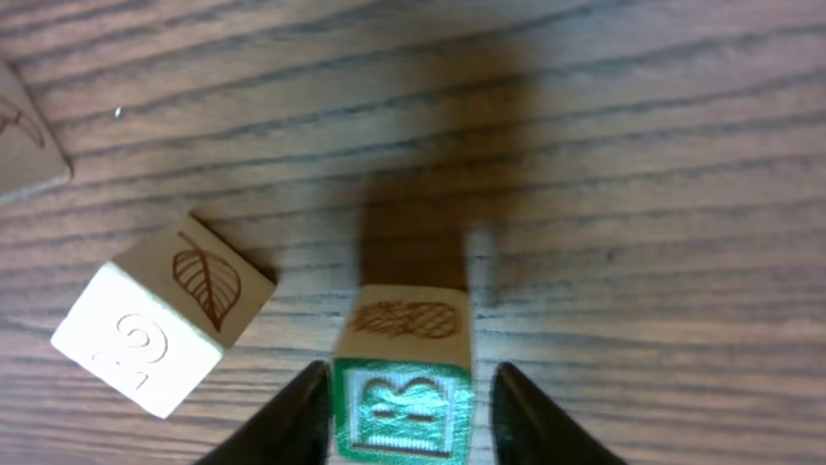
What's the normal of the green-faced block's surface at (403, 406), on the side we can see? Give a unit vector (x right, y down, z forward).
x=-0.10, y=0.27, z=-0.96
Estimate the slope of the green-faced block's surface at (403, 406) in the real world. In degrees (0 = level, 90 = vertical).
7 degrees
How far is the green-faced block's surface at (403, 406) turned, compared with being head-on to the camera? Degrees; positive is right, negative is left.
-9
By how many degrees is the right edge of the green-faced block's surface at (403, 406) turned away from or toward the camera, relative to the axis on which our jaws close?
Toward by 6 degrees
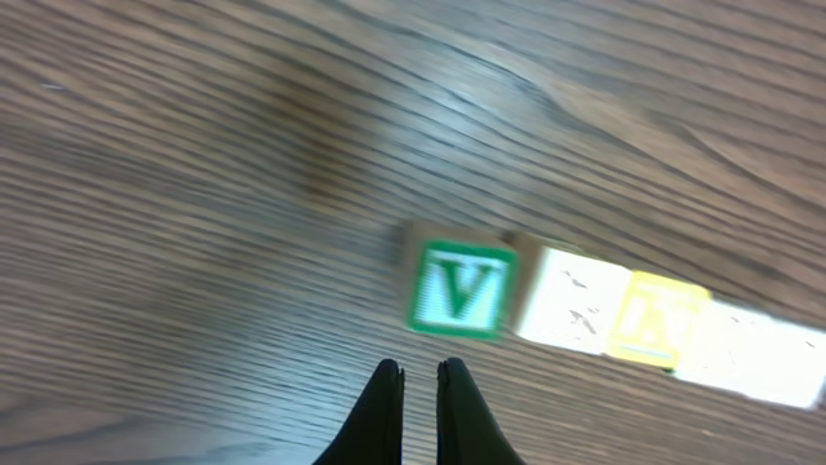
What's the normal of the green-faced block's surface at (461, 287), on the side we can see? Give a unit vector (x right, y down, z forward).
x=0.09, y=0.19, z=-0.98
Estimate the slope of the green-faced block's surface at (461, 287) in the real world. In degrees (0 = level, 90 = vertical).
2 degrees
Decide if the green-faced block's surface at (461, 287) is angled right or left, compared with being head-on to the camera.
Right
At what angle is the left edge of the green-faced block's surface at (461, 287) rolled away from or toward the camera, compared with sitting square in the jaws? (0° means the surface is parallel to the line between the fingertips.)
Toward by 6 degrees
